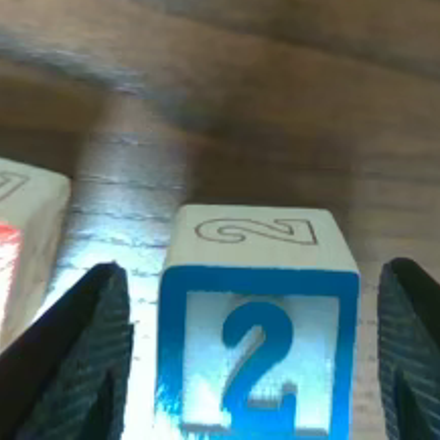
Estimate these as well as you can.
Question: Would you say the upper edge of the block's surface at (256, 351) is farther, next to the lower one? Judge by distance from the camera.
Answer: no

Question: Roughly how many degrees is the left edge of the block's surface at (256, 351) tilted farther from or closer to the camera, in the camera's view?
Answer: closer to the camera by 6 deg

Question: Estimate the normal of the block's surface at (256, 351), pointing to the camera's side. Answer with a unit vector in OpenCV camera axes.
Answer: [0.04, 0.22, -0.97]

